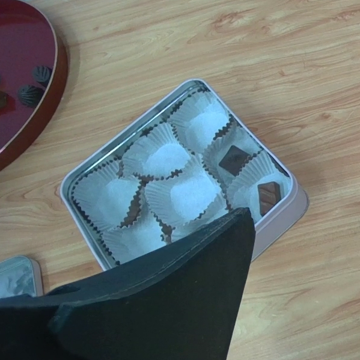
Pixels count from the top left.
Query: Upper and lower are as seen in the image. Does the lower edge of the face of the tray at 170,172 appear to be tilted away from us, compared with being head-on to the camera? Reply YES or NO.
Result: NO
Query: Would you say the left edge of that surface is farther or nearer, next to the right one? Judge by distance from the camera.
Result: Farther
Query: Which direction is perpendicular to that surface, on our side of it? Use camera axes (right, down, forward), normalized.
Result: (-0.50, -0.36, -0.79)
